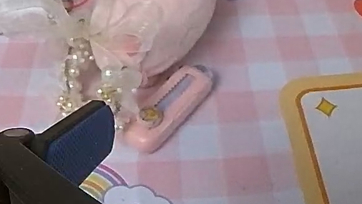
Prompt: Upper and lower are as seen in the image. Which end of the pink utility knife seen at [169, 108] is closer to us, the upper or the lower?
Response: lower

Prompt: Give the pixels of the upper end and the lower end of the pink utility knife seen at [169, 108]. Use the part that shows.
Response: [206, 66] and [132, 150]

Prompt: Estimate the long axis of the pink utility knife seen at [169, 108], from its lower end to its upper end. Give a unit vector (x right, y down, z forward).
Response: (0.56, -0.64, 0.52)

